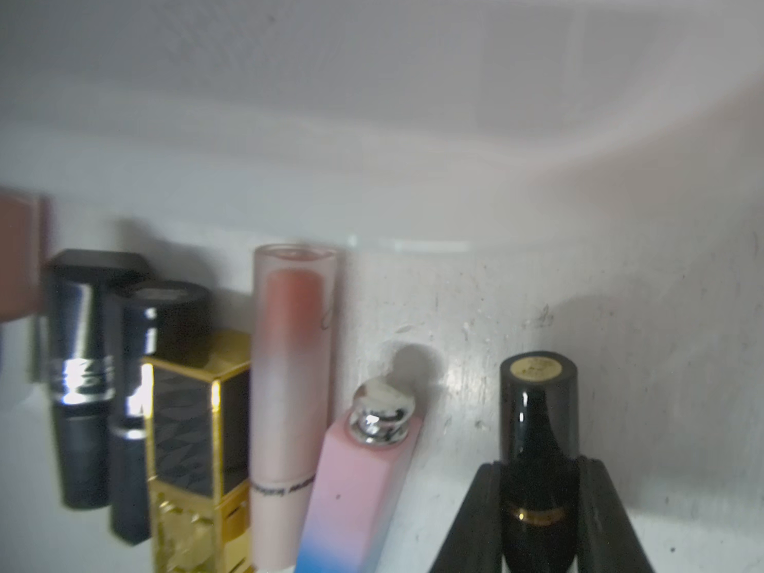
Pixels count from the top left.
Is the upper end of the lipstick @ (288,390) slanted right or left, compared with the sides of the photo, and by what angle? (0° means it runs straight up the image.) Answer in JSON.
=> {"direction": "right", "degrees": 3}
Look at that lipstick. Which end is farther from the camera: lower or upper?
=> Lower
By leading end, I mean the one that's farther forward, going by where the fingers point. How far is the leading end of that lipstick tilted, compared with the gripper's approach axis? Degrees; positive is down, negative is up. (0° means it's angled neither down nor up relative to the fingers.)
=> -74
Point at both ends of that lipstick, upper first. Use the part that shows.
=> (298,244) and (278,570)
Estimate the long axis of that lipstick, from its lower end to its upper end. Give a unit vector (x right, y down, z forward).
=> [0.10, -0.96, -0.27]
